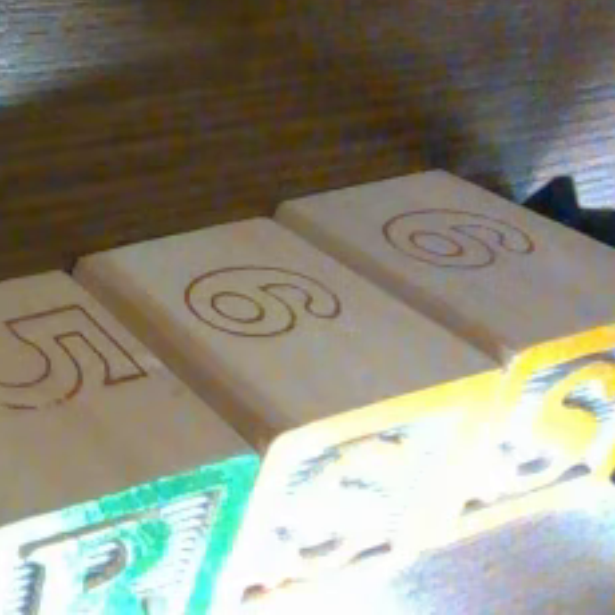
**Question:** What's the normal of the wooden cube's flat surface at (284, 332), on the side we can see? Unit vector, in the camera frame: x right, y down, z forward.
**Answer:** [0.28, -0.79, -0.54]

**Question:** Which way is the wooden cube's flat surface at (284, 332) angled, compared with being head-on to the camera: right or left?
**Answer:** right

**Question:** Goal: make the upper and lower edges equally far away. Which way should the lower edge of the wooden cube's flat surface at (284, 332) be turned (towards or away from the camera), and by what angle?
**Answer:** turn it 54° away from the camera

